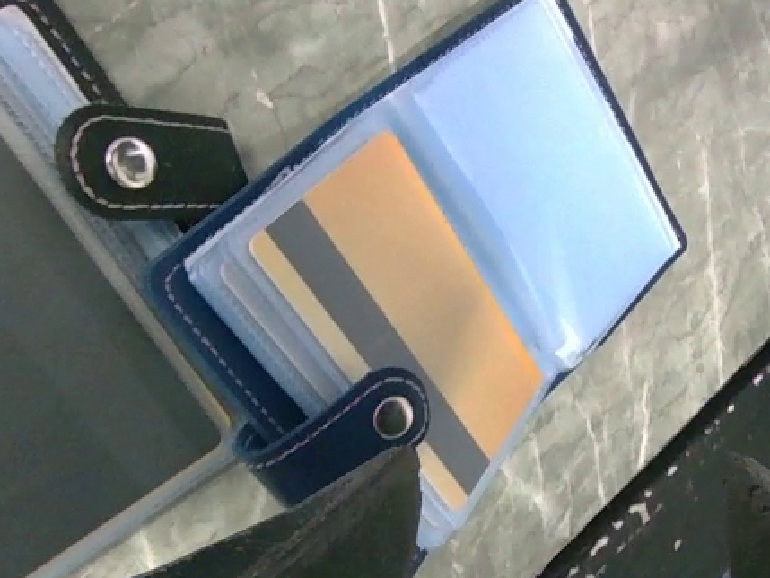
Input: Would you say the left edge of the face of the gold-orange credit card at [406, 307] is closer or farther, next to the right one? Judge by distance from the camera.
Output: closer
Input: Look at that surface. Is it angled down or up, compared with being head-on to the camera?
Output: up
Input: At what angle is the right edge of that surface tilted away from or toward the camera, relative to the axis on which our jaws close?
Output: away from the camera by 55 deg
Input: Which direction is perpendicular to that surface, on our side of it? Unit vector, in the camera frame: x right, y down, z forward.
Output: [0.64, -0.14, -0.76]
